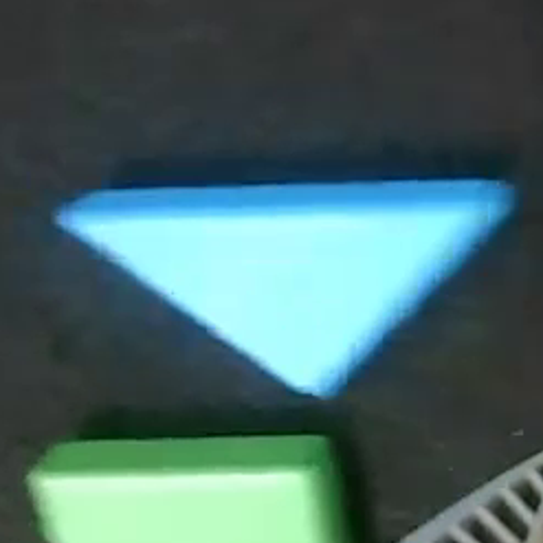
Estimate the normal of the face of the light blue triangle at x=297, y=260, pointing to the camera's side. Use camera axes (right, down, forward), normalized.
x=-0.34, y=0.43, z=-0.83
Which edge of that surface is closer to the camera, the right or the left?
Right.
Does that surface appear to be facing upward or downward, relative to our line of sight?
Down.
